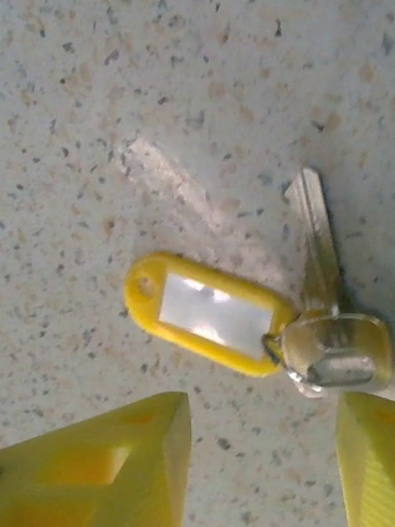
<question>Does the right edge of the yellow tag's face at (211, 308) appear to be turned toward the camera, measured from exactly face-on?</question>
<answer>Yep</answer>
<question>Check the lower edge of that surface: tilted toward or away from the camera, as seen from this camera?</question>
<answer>Away from the camera</answer>
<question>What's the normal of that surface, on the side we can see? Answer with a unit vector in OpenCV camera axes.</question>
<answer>(-0.47, 0.29, -0.83)</answer>
